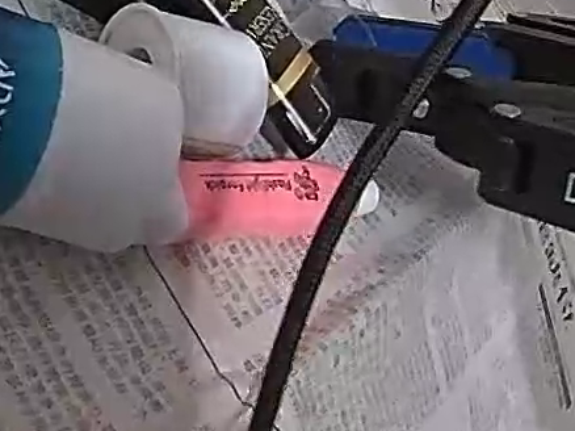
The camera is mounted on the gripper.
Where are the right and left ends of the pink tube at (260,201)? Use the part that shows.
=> (342,199) and (177,202)
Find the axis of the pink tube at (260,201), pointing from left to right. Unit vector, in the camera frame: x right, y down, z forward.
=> [0.67, -0.01, 0.75]
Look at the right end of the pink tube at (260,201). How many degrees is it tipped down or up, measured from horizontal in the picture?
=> 1° up.
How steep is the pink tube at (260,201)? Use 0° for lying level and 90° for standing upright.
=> 0°.
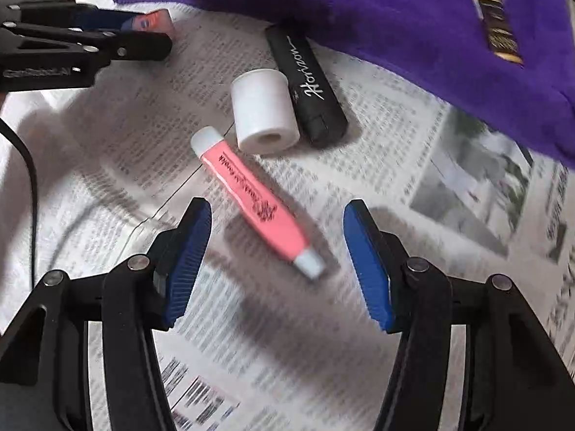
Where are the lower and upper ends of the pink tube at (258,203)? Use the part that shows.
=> (321,274) and (199,129)
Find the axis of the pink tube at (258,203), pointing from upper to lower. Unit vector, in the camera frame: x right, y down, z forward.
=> [0.64, 0.73, -0.22]
